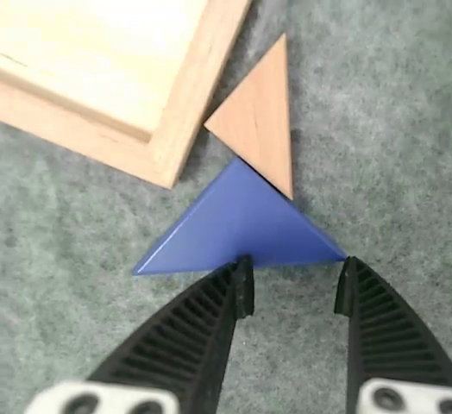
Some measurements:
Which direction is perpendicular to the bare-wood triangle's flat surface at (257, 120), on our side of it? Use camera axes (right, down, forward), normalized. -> (0.02, 0.16, -0.99)
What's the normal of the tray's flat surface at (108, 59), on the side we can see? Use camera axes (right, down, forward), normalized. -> (-0.02, 0.18, -0.98)
